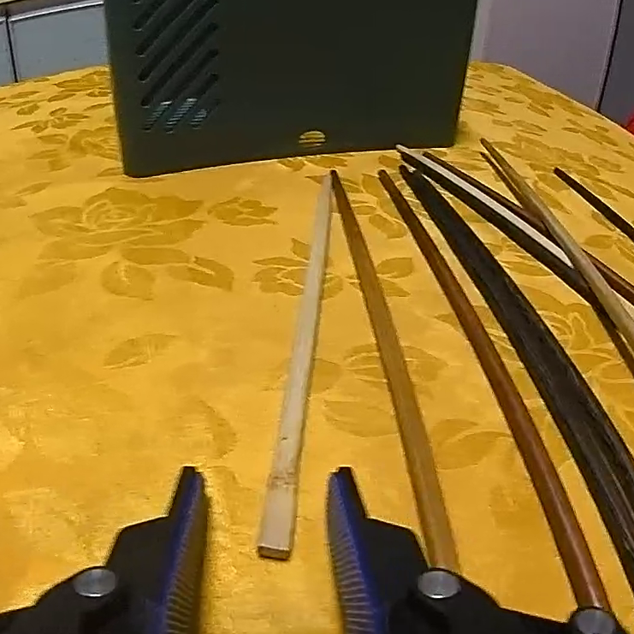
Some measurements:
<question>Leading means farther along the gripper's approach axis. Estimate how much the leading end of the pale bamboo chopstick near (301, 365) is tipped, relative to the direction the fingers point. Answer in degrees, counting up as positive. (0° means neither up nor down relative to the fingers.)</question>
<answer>30</answer>
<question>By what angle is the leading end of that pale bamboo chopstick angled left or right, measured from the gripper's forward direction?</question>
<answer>Right by 11°</answer>
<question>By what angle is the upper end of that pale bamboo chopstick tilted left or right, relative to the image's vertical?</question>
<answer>Right by 9°</answer>
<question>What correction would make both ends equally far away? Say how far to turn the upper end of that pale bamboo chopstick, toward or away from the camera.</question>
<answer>Turn it toward the camera by 52°</answer>
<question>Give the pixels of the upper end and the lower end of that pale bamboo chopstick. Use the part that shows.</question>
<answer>(329, 172) and (269, 559)</answer>
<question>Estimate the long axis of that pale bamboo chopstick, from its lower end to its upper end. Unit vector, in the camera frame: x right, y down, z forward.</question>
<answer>x=0.09, y=-0.64, z=0.76</answer>
